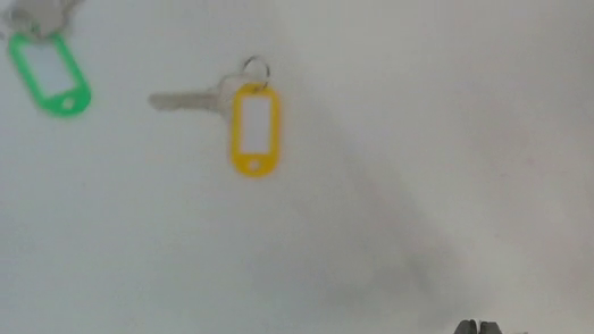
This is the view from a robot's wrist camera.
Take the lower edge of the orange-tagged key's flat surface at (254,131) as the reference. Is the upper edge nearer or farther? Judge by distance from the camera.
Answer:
Farther
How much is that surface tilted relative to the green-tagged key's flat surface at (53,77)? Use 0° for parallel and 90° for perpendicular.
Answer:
0°
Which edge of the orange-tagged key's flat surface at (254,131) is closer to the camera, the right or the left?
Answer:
Right
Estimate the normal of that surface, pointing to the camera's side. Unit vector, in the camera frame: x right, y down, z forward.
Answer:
x=-0.20, y=-0.37, z=-0.91
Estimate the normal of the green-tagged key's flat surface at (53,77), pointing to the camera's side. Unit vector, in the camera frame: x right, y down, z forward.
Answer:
x=-0.20, y=-0.37, z=-0.91
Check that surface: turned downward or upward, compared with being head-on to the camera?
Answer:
Up
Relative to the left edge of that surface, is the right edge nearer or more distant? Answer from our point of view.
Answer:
Nearer
